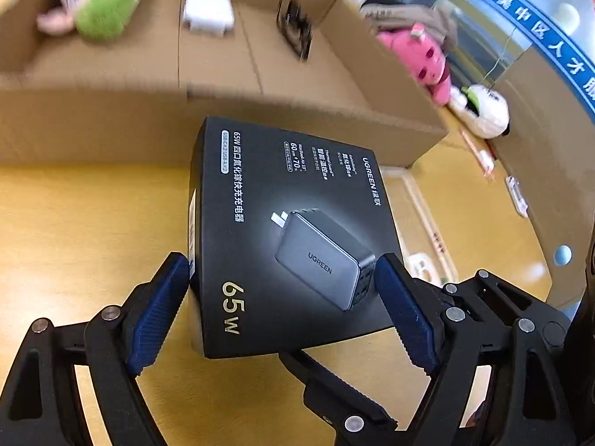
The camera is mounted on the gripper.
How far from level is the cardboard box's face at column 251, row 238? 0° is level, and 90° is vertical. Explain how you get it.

Normal (right, down, forward): (0.46, -0.31, -0.84)
Up: (0.45, -0.41, -0.79)
Result: 6 degrees

